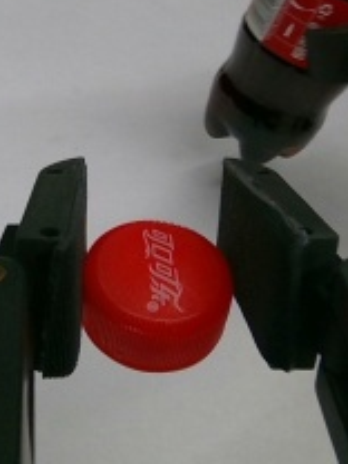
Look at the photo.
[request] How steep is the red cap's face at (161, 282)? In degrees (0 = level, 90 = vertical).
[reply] 8 degrees
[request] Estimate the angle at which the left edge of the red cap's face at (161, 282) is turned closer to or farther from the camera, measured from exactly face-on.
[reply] Closer by 12 degrees
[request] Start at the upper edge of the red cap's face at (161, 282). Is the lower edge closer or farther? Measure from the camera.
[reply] Closer
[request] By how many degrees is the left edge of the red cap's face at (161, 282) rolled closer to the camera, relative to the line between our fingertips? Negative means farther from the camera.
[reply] 7
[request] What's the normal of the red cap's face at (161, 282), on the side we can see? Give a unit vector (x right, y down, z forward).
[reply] x=0.19, y=-0.65, z=-0.74
